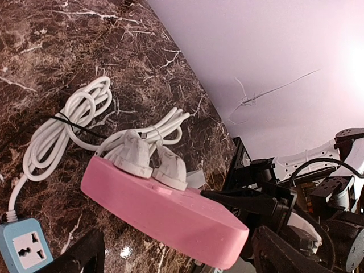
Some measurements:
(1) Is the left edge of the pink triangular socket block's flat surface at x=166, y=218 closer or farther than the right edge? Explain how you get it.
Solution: Normal (right, down, forward): (-0.19, -0.20, -0.96)
Result: farther
